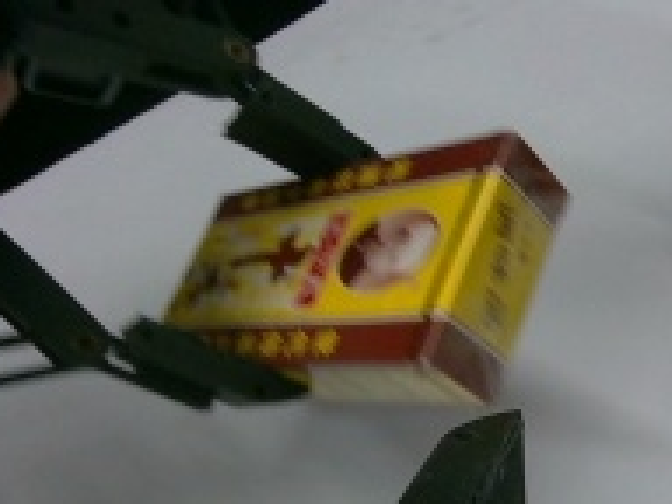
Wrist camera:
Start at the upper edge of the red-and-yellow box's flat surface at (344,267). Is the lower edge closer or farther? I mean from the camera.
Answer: closer
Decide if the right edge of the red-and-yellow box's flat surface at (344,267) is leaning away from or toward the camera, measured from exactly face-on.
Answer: toward
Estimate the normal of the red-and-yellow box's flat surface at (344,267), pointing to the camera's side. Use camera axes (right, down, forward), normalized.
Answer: (-0.72, -0.50, -0.48)
